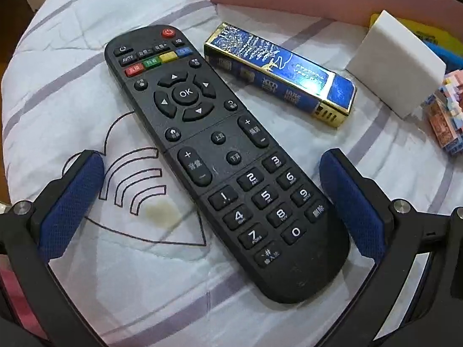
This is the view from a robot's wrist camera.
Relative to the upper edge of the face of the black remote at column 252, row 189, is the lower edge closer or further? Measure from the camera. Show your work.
Normal (right, down, forward): [0.16, -0.28, -0.95]
Result: closer
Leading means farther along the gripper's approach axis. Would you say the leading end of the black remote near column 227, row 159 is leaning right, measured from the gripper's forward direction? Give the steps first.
Ends: upper column 135, row 23; lower column 324, row 286
Axis, lower to upper (right, down, forward): [-0.57, -0.81, 0.16]
Fingers: [-0.09, -0.60, 0.80]
Result: nope
